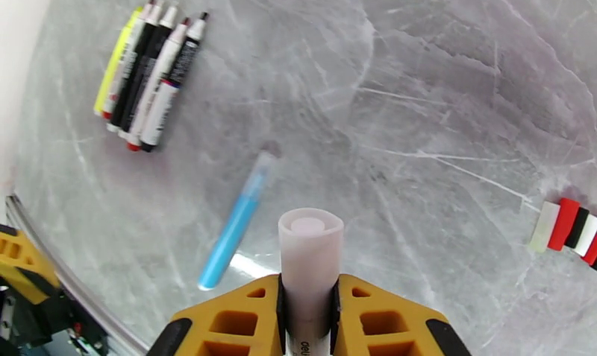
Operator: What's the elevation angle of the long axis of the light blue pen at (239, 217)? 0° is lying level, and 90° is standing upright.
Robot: 1 degree
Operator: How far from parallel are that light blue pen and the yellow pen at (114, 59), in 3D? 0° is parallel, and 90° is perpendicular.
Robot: 3 degrees
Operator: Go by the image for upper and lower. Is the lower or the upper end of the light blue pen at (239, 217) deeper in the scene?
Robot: lower
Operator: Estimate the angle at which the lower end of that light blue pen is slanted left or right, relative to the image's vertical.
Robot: left by 25 degrees
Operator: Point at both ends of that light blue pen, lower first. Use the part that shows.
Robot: (205, 292) and (275, 142)
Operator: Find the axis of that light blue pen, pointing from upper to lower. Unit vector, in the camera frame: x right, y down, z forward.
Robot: [-0.44, 0.87, 0.21]
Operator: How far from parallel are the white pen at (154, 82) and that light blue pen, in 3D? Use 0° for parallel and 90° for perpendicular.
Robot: 1 degree
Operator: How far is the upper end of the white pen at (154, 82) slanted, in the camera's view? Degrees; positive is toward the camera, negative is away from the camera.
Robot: 7
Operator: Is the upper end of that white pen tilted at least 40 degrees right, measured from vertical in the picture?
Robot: nope
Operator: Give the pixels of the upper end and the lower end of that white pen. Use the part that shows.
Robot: (187, 17) and (128, 148)
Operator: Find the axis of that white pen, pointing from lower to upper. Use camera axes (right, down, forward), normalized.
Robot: [0.45, -0.87, -0.19]
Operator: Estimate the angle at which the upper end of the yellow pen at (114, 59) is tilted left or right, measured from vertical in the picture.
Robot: right by 21 degrees
